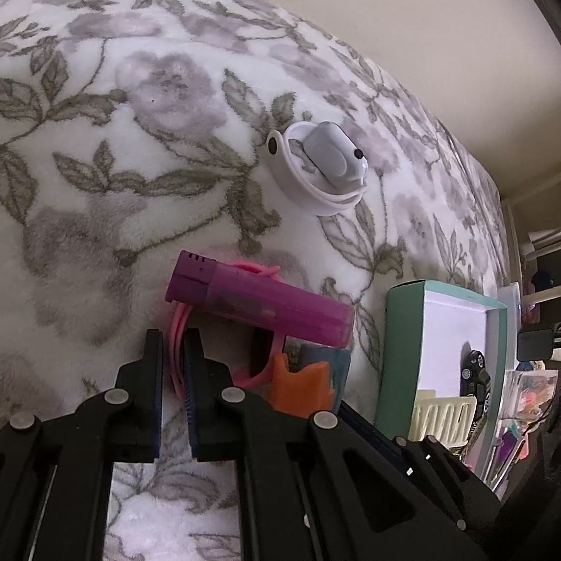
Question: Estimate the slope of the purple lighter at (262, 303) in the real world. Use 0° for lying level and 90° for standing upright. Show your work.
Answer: Ends: right (352, 331); left (172, 273)
Axis, left to right (right, down, forward): (0.88, 0.30, 0.38)
Up: (0.52, -0.15, -0.84)
Result: 5°

